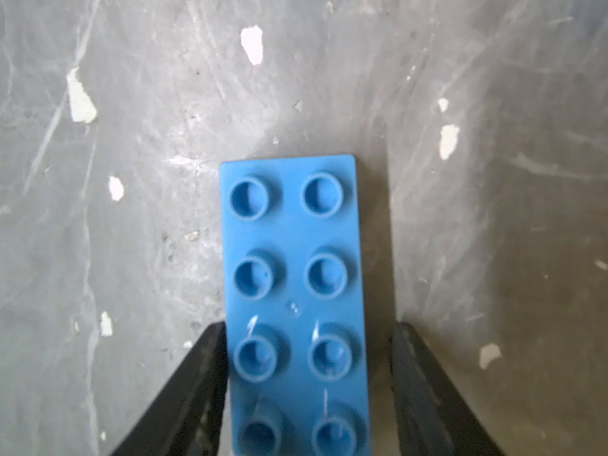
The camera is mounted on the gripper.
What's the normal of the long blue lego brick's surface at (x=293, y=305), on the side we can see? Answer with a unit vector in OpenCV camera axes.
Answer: (-0.04, 0.20, -0.98)
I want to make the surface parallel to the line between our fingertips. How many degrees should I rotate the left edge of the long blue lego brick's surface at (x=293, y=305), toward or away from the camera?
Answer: Turn it 3° toward the camera.
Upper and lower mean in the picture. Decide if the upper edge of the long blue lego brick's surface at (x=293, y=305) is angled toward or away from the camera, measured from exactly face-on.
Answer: Toward the camera.
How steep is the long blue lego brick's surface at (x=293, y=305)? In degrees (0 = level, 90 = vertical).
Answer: 2°.
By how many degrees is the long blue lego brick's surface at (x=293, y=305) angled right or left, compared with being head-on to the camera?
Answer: 4° left.
